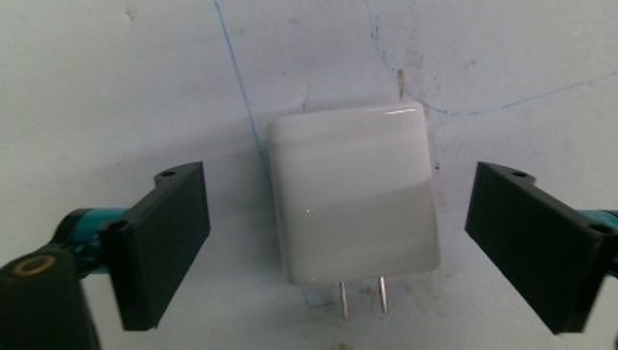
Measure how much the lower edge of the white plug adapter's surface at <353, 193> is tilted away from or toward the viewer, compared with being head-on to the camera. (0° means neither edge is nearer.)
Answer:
4° away.
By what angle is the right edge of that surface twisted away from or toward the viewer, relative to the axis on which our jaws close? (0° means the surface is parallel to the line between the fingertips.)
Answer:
1° toward.
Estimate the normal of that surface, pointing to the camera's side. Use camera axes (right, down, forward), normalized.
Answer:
(-0.02, 0.01, -1.00)
